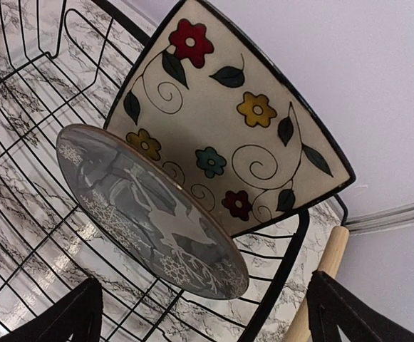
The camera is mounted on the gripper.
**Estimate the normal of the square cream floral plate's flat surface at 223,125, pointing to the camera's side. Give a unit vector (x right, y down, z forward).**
x=-0.43, y=0.57, z=-0.70

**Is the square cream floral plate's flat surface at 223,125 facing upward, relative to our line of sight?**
no

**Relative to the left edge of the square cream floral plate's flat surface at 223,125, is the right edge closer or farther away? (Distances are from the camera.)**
closer

